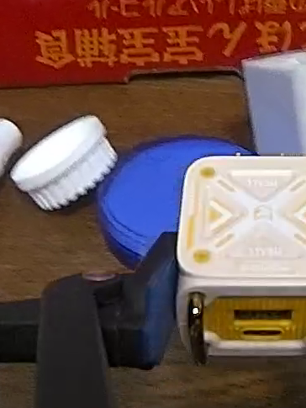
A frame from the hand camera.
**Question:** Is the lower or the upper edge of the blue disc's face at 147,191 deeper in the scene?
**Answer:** Upper

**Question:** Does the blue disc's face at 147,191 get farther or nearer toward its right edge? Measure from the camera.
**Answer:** Nearer

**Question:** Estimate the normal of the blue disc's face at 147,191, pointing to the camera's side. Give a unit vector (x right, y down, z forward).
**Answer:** [-0.14, -0.74, -0.65]

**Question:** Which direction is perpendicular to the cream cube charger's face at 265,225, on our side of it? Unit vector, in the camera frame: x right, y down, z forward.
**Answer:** [-0.11, -0.67, -0.73]

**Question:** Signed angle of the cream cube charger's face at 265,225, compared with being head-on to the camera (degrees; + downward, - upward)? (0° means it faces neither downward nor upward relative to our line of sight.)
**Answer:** -40

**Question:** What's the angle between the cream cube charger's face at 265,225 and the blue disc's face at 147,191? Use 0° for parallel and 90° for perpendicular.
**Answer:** 6 deg

